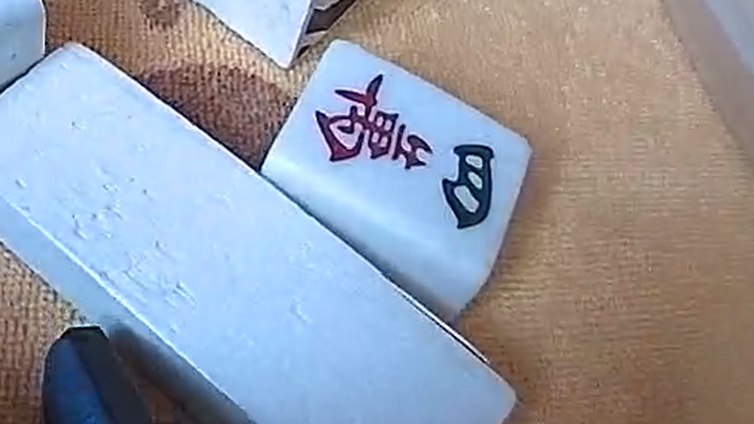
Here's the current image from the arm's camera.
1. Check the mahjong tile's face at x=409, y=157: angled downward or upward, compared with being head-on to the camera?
Up.
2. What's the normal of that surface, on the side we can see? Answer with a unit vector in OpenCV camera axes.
(0.32, -0.49, -0.81)
